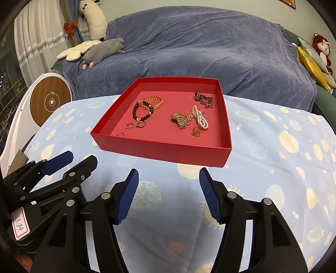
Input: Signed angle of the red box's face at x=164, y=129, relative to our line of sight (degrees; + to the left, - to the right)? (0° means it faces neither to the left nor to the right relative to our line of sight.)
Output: 10
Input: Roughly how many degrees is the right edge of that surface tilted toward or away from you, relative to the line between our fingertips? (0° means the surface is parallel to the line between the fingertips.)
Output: 6 deg toward.
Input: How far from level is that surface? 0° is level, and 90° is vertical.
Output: 0 deg.
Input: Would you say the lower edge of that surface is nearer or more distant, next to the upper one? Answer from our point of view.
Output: Nearer.
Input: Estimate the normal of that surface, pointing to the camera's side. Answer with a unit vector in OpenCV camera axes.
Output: (-0.10, -0.67, -0.74)
